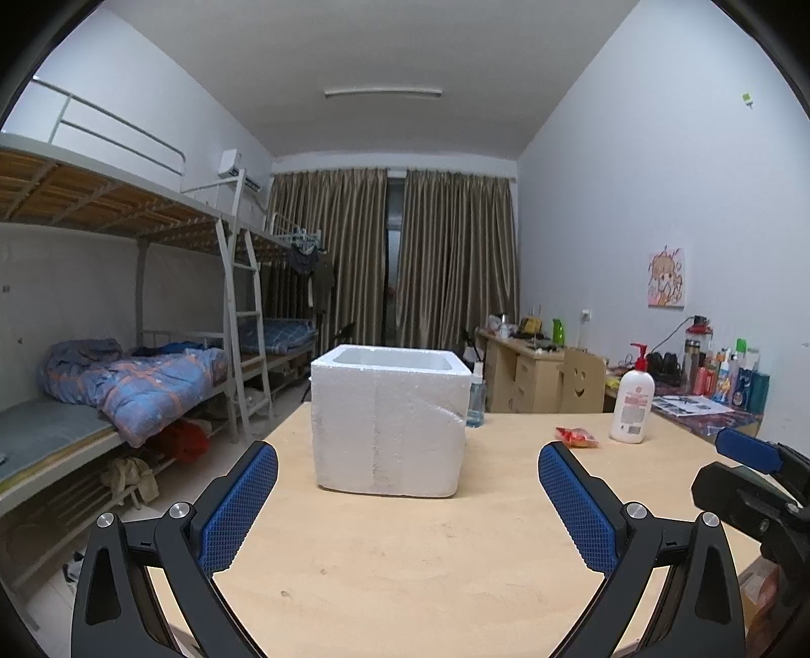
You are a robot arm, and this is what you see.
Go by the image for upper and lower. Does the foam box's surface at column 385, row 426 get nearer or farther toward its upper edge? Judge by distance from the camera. Nearer
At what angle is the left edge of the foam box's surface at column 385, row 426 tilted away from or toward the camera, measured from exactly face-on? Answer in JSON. {"direction": "away", "degrees": 4}
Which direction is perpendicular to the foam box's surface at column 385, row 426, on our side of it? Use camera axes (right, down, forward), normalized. x=-0.01, y=0.08, z=-1.00
